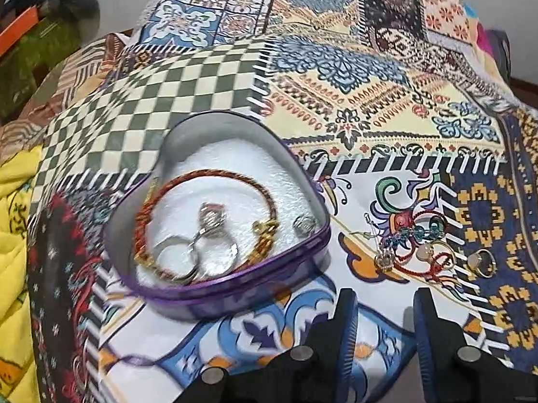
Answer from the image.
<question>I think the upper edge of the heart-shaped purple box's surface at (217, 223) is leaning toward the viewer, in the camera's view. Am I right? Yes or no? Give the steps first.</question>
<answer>Normal (right, down, forward): (0.00, -0.59, -0.81)
Result: no</answer>
